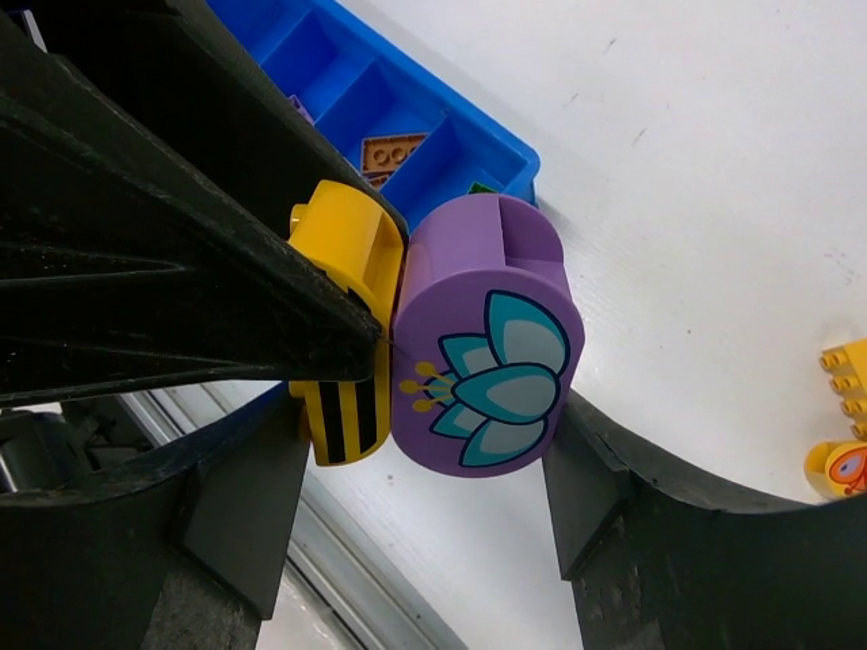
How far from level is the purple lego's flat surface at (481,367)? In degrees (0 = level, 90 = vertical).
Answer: 48°
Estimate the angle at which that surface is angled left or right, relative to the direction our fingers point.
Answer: left by 2°
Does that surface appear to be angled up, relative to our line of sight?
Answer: no
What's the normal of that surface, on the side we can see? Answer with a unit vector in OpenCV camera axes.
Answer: (-0.06, 0.61, -0.79)
